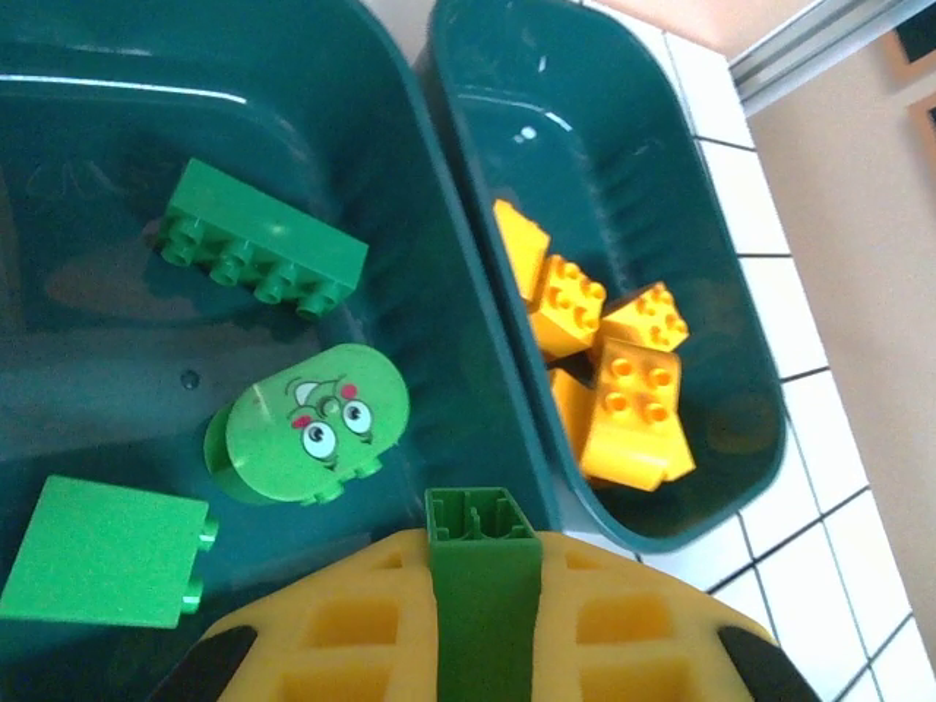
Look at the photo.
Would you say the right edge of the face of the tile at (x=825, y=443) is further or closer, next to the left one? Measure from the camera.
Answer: further
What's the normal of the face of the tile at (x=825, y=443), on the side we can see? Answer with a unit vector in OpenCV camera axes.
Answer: x=0.57, y=-0.27, z=-0.78
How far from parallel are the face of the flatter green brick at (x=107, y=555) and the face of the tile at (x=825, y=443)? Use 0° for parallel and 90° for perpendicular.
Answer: 1°
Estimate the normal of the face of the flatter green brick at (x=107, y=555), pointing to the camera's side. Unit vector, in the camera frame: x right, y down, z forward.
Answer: x=0.58, y=-0.25, z=-0.78
